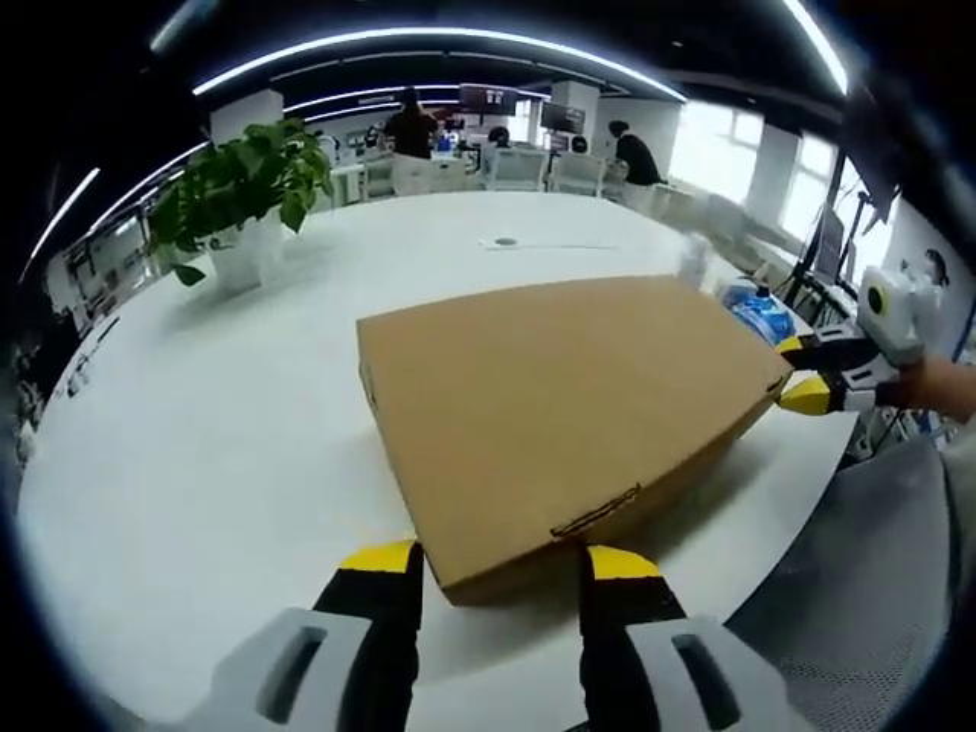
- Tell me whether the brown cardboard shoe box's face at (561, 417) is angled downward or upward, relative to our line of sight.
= up
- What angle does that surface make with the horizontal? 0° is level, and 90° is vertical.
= 1°
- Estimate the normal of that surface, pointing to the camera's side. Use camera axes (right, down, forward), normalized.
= x=0.02, y=-0.75, z=-0.66
